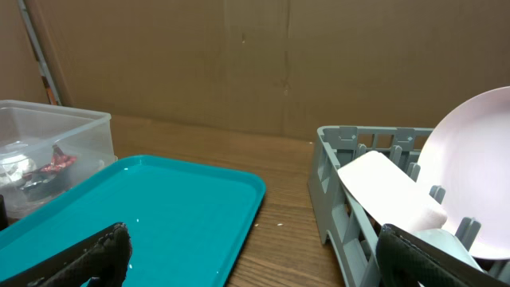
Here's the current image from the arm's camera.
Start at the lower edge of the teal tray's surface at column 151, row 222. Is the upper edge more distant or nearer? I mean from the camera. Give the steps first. Normal (right, down, forward): [0.00, -0.90, -0.43]
Result: more distant
